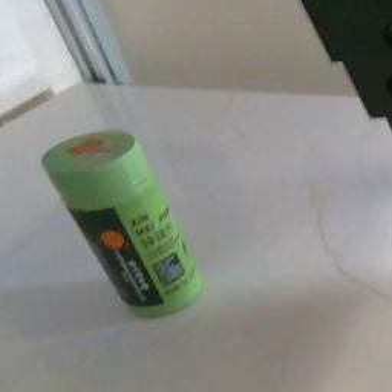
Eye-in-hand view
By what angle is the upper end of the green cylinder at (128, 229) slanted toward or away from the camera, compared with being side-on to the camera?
27° toward the camera
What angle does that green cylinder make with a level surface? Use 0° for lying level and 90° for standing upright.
88°
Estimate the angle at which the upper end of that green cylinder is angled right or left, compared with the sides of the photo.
27° left
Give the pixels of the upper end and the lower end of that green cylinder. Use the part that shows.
(80, 136) and (172, 313)
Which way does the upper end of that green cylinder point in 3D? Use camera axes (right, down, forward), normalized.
[-0.29, -0.85, -0.43]
